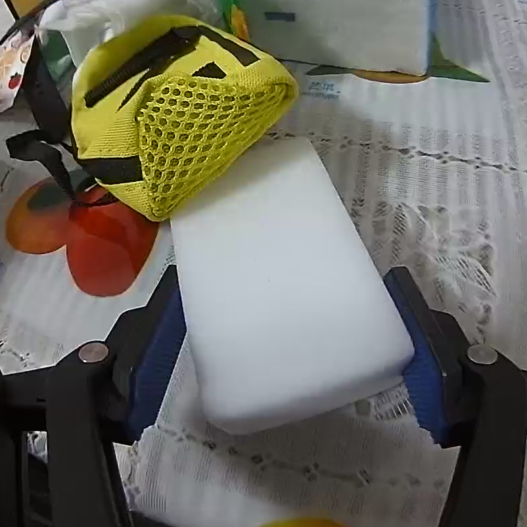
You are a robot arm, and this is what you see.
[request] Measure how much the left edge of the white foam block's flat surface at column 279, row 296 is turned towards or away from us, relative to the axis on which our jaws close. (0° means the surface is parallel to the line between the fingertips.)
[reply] 8 deg away
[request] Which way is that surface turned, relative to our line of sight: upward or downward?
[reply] up
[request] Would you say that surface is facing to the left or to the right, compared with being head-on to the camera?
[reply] left
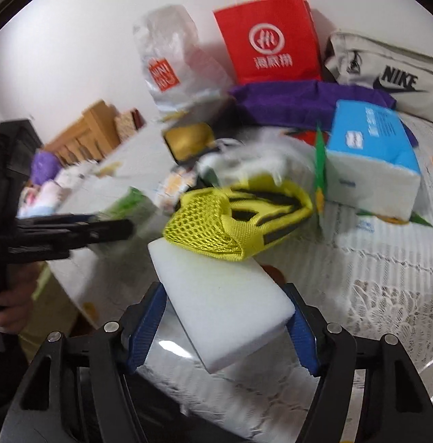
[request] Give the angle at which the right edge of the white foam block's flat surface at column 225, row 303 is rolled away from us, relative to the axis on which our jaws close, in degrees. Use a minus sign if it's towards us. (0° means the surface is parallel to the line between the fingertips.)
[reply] -8
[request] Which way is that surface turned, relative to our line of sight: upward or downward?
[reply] up
